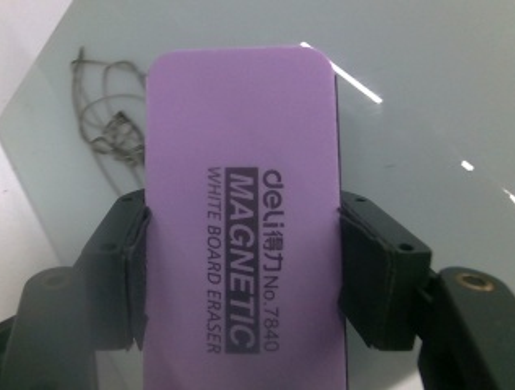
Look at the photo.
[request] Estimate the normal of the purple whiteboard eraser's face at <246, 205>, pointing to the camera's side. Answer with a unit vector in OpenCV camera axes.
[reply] (0.06, -0.12, -0.99)
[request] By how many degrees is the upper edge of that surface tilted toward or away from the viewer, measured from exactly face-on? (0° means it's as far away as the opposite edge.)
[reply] Away by 5 degrees.
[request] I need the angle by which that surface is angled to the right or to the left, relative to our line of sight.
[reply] Right by 2 degrees.
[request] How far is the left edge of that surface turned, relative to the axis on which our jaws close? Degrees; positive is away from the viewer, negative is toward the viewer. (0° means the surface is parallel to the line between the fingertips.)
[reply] 5
